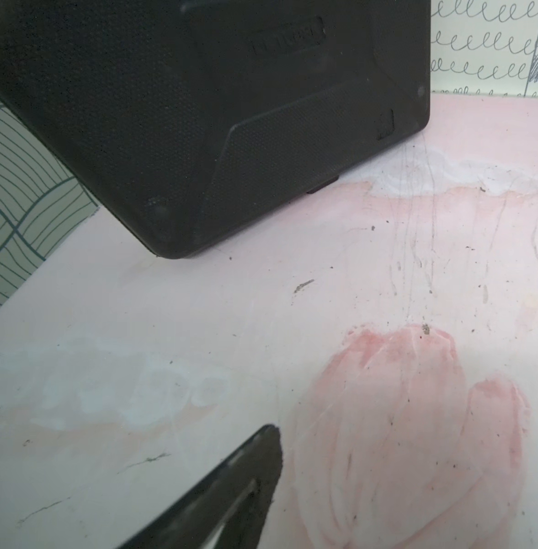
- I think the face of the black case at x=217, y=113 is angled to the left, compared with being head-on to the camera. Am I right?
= No
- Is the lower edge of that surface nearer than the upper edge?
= No
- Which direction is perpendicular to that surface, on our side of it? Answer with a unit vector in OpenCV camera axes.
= [0.43, 0.58, -0.69]
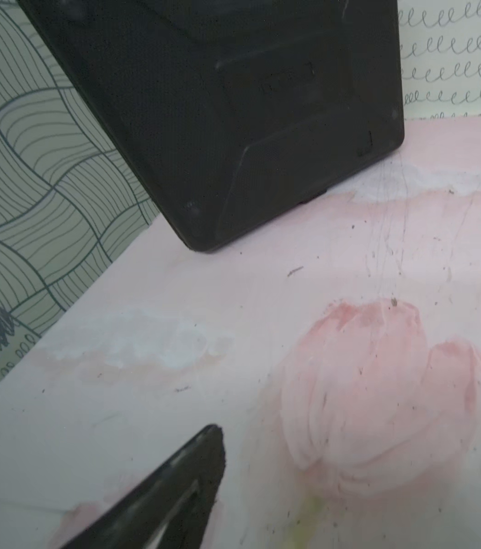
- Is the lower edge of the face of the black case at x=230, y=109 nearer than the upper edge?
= No
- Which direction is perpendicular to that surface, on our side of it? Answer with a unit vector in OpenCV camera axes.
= [0.34, 0.52, -0.78]
